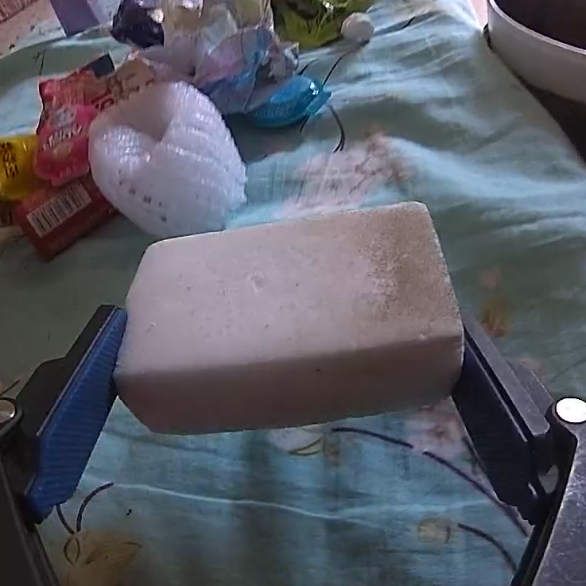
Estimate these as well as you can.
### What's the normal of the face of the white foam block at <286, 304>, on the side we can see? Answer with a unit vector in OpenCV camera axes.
(-0.20, -0.65, -0.73)

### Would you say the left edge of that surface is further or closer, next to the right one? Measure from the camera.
further

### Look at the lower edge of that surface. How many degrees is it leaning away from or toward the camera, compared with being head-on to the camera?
toward the camera by 41°

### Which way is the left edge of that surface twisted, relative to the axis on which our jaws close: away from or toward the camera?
away from the camera

